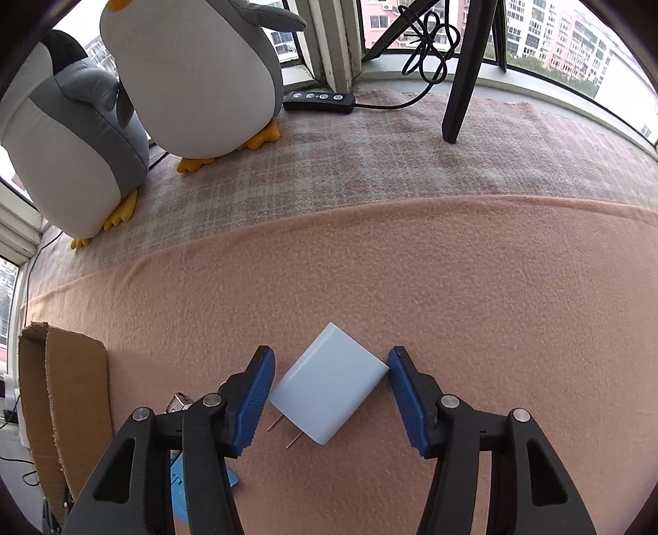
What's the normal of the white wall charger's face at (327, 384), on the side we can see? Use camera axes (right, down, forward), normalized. x=-0.13, y=-0.39, z=-0.91
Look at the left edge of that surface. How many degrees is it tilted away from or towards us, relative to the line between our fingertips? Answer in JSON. {"direction": "away", "degrees": 7}
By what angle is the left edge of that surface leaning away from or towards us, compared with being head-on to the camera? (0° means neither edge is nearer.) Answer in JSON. {"direction": "away", "degrees": 8}
